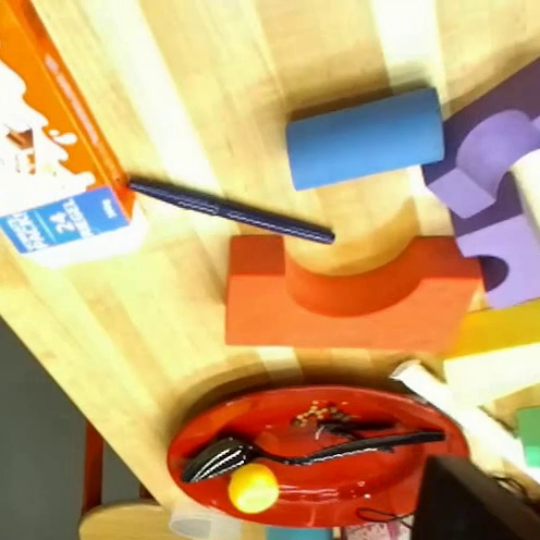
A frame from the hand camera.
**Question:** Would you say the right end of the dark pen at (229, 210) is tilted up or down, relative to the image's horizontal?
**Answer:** Down

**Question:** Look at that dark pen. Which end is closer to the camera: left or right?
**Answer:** Left

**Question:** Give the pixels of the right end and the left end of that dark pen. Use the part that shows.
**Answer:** (335, 238) and (128, 183)

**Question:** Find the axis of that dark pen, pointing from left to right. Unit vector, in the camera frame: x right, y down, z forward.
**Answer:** [0.91, 0.26, 0.31]

